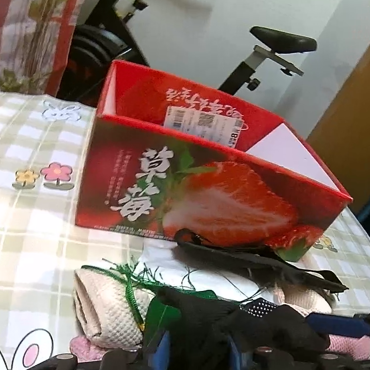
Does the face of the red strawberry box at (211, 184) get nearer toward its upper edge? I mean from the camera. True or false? True
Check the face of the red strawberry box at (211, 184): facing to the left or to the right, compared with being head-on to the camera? Right
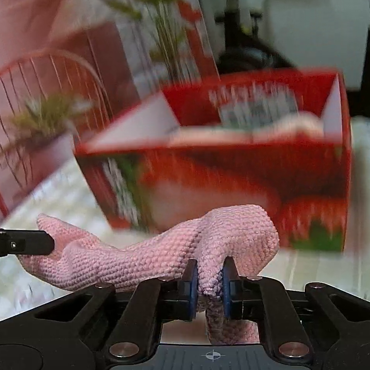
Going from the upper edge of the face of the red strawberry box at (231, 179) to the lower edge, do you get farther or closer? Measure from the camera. Farther
